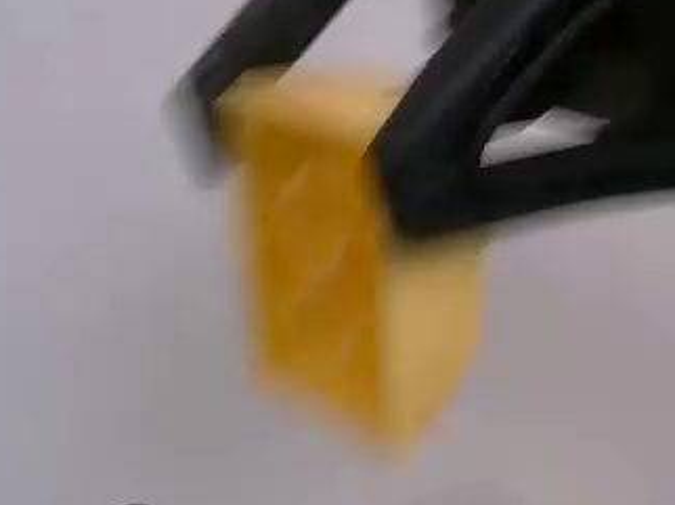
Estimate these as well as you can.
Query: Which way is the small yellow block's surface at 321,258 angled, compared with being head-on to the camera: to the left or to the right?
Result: Left.
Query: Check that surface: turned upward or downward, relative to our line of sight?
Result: Down.
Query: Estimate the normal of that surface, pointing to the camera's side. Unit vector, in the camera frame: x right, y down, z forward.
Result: x=-0.66, y=0.36, z=-0.66
